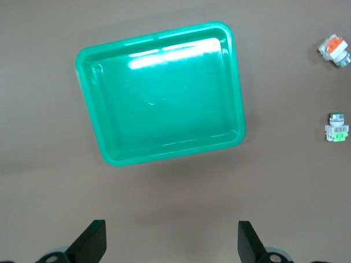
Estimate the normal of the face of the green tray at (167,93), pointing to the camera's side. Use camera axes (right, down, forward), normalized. x=-0.06, y=0.21, z=-0.98
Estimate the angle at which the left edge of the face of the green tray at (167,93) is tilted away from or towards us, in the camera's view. 5 degrees away from us.
